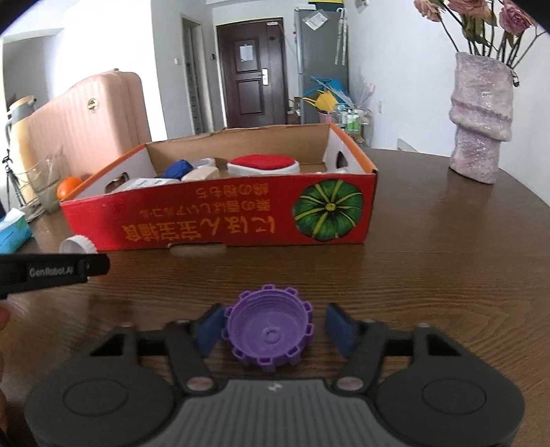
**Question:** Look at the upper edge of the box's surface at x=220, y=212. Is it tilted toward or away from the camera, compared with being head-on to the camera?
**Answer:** Toward the camera.

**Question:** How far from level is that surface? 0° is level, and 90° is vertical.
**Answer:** 87 degrees.

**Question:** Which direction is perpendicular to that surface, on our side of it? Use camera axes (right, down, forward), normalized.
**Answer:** [-0.04, 0.58, -0.82]

